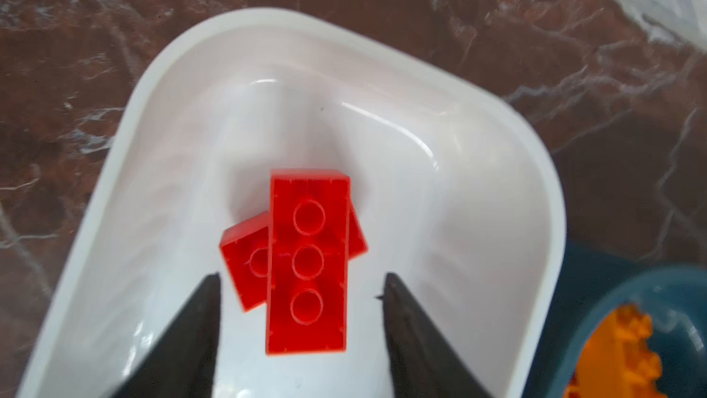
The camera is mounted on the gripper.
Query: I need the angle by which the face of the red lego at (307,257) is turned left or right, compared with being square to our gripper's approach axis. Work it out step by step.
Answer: Normal (right, down, forward): [0.19, 0.17, -0.97]
Fingers: [-0.14, -0.65, 0.74]
Result: Right by 1 deg.
